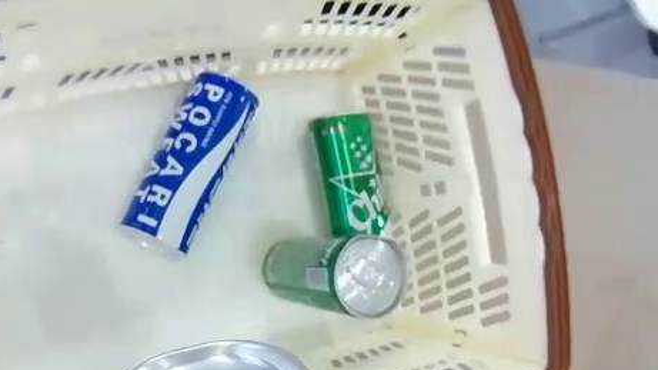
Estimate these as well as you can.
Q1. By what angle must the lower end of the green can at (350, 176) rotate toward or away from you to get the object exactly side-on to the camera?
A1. turn it away from me by 5 deg

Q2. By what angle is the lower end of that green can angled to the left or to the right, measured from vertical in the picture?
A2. right by 12 deg

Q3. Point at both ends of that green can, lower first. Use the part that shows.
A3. (362, 236) and (336, 115)

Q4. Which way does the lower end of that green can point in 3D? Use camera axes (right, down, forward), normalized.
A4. [0.19, 0.98, -0.08]

